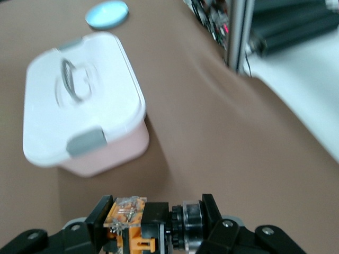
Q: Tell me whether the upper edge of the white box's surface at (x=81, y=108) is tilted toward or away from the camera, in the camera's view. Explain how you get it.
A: Normal (right, down, forward): [-0.17, -0.54, -0.83]
Result: away
